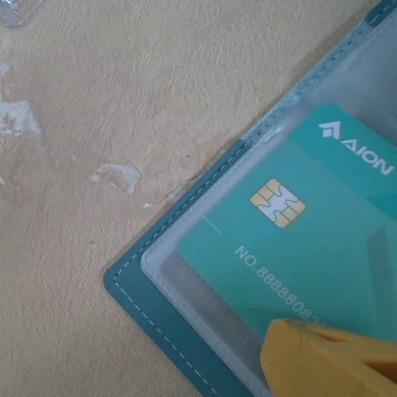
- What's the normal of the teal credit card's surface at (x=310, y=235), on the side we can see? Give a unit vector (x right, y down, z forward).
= [-0.07, -0.11, -0.99]
